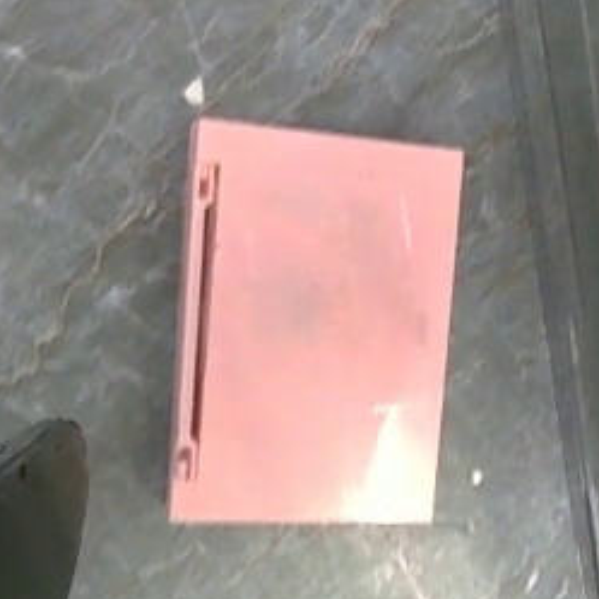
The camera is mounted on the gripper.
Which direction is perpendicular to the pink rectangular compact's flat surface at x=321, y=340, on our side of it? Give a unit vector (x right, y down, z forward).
[0.25, 0.08, -0.97]
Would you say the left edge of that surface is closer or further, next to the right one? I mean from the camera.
Closer
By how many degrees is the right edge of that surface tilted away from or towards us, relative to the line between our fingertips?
19 deg away
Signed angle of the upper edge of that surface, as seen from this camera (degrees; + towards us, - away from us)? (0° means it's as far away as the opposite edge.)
7
